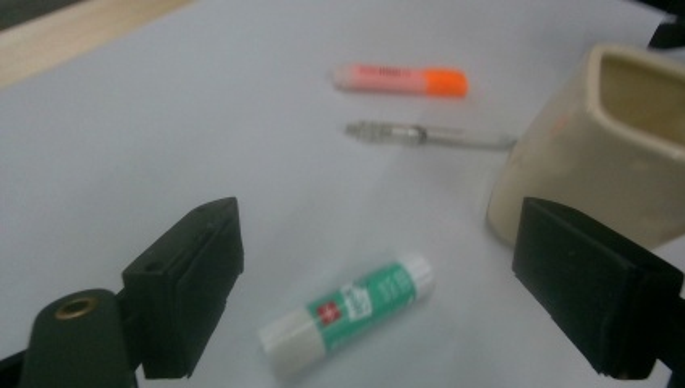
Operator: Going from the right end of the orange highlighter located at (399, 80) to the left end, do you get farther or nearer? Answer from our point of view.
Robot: Nearer
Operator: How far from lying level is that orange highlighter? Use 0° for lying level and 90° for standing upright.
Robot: 0°
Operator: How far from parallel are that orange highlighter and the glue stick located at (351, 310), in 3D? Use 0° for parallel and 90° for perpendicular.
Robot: 24°
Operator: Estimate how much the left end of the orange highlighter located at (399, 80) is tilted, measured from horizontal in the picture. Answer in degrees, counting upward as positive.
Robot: 4
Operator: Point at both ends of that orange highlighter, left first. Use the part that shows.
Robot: (333, 76) and (468, 84)
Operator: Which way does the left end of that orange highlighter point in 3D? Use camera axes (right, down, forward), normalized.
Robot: x=-0.99, y=0.00, z=-0.17
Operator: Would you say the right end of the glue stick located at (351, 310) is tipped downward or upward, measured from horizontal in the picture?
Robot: Up
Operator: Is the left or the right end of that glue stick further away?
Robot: Right
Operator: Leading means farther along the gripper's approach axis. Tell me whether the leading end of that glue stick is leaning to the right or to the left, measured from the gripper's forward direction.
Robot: Right
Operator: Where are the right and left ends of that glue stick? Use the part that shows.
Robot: (430, 267) and (267, 357)
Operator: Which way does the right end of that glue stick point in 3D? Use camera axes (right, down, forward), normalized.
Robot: x=0.88, y=-0.38, z=0.30
